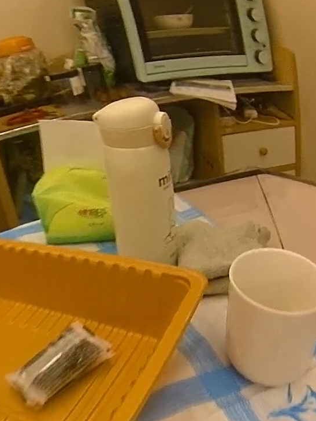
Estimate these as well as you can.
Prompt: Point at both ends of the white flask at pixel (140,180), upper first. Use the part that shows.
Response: (132,97) and (143,263)

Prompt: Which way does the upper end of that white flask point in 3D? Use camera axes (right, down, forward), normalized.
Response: (0.00, -0.90, -0.44)

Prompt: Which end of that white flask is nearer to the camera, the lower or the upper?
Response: the upper end

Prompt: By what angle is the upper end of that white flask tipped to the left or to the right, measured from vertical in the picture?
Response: 4° to the left

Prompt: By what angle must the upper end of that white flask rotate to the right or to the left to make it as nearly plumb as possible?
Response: turn it 4° to the left

